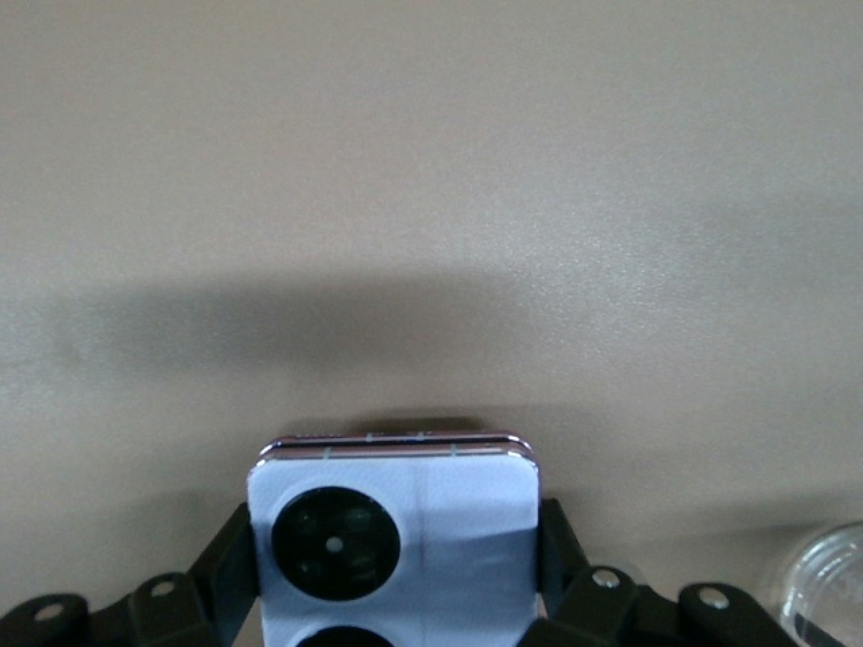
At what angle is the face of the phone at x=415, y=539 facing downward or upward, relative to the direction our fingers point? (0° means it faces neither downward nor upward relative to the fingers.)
2 degrees down.
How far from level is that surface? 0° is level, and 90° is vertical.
7 degrees.
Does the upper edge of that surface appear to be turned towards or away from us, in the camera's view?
Towards.
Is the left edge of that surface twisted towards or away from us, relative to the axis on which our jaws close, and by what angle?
2 degrees towards.
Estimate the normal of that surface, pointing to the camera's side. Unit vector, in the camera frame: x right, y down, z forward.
x=0.05, y=0.14, z=-0.99
